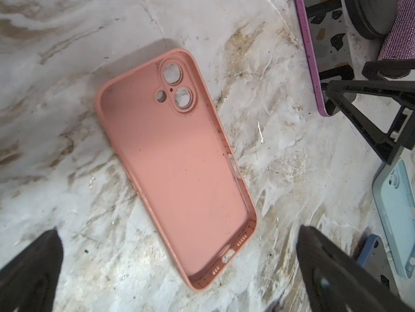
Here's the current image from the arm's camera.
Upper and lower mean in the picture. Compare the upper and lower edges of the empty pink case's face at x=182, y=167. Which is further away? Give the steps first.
Normal (right, down, forward): [0.59, 0.12, -0.80]
Result: lower
